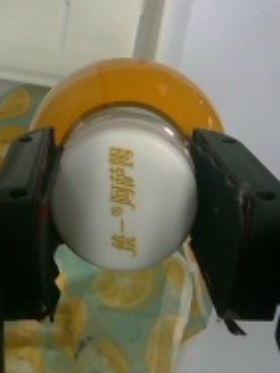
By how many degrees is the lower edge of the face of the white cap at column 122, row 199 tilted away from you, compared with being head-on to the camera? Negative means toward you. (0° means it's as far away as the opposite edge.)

18

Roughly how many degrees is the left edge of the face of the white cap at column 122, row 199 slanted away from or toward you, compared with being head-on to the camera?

Toward me by 1 degree

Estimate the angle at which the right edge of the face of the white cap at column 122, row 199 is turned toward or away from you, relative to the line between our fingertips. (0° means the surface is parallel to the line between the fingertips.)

Toward me by 4 degrees

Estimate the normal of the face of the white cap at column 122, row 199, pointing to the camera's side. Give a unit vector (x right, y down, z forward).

(0.05, 0.29, -0.96)

